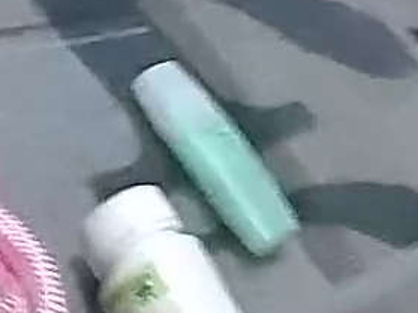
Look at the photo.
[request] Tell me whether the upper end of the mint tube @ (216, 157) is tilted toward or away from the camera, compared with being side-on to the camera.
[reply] Away from the camera.
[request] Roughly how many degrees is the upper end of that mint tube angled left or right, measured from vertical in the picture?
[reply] 35° left.
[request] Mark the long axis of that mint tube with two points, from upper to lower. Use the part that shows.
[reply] (149, 64) and (279, 252)
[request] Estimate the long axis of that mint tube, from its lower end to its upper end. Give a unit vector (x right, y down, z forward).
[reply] x=-0.58, y=-0.76, z=0.29
